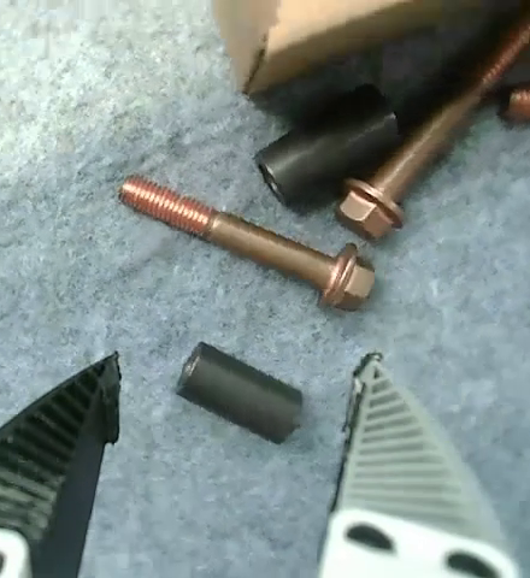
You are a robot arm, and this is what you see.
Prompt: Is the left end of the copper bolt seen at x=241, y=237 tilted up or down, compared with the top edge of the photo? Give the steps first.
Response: Ends: left x=121, y=186; right x=370, y=291
Result: Up.

